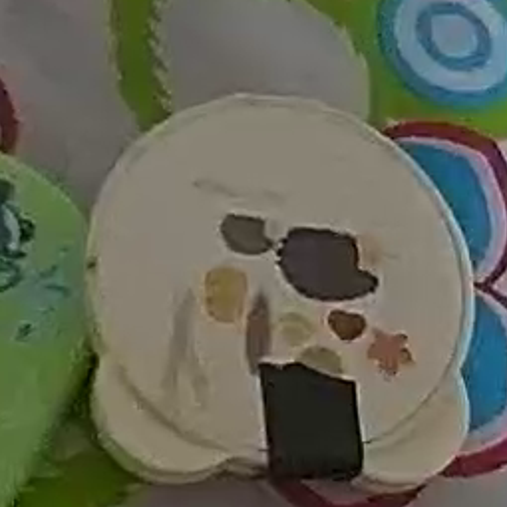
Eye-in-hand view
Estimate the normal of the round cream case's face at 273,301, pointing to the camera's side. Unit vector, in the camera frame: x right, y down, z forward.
[0.21, -0.40, -0.89]

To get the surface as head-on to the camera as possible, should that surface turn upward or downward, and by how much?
Turn it 22 deg down

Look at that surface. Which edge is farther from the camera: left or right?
Right

